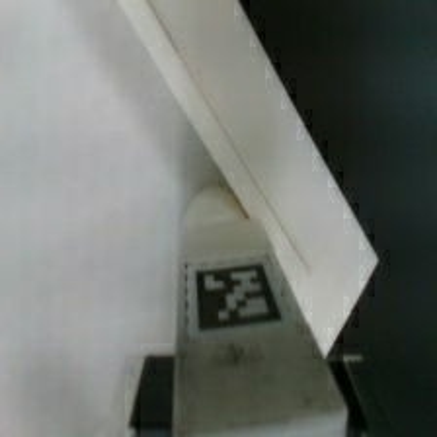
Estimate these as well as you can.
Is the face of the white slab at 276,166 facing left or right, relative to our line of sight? Right
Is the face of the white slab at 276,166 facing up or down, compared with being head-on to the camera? Down
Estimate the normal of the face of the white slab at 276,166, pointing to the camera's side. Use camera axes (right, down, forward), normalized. [0.11, 0.25, -0.96]
